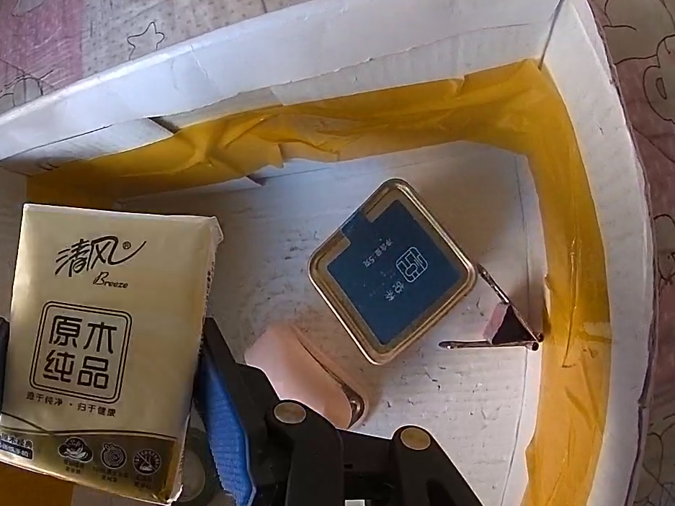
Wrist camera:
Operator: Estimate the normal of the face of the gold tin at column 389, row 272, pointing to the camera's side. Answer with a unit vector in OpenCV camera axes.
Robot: (-0.19, -0.07, -0.98)
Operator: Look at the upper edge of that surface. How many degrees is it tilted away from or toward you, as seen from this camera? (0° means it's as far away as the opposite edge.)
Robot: 2 degrees away
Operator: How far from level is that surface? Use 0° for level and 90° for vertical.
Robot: 1 degree
